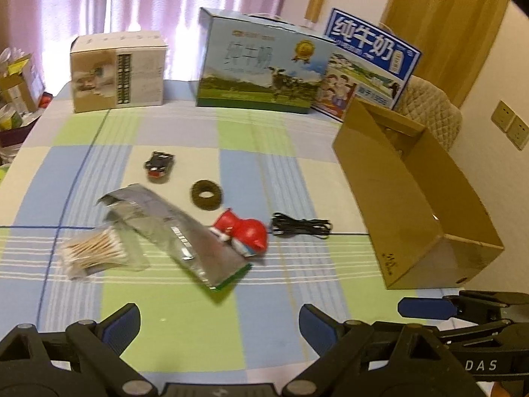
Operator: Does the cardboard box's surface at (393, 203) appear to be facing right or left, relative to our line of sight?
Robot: Left.
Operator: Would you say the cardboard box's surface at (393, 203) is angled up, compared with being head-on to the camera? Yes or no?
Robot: Yes.
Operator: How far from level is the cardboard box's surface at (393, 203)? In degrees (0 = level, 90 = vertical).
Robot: 87°.
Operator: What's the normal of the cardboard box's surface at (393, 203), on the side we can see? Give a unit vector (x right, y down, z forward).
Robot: (-0.96, -0.09, -0.25)
